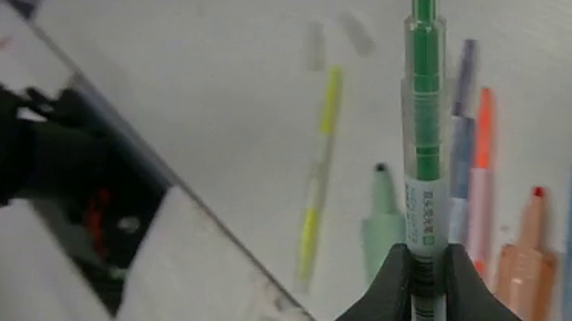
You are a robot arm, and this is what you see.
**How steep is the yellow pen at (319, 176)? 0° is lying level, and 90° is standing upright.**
0°

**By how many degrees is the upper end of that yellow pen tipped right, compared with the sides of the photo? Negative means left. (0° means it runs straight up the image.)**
9

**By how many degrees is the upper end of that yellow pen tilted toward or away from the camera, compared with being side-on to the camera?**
Away from the camera by 6°

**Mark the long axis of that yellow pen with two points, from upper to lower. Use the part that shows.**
(337, 66) and (301, 288)

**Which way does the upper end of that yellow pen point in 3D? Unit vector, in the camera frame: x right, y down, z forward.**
x=0.17, y=-0.98, z=0.12

